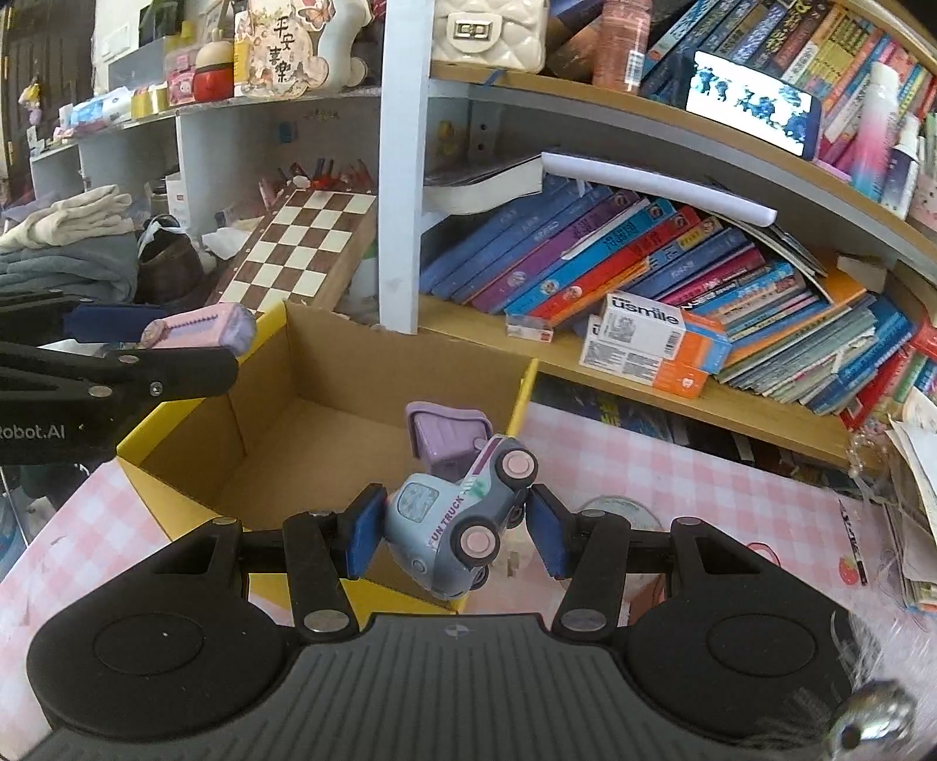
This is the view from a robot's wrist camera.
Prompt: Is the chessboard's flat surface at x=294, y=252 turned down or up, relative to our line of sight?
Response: up

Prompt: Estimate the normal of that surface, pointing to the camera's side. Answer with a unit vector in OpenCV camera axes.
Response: x=-0.07, y=-0.41, z=-0.91

